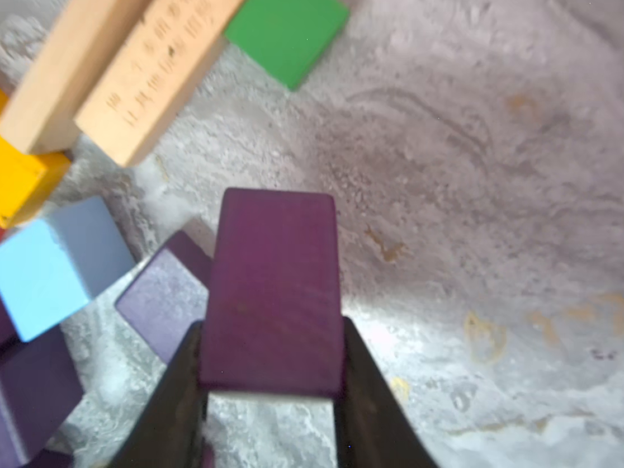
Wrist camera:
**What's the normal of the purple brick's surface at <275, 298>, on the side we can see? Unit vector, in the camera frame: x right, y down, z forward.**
(0.12, -0.36, -0.92)

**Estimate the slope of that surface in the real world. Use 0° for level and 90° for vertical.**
39°

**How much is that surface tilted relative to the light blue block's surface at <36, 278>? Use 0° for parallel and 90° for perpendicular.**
39°

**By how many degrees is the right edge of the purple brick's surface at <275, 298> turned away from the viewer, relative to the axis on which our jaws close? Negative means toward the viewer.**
1

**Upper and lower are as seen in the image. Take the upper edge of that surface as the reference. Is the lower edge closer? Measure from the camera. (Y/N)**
Y

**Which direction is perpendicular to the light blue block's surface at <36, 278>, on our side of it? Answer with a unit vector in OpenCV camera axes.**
(-0.05, 0.29, -0.96)

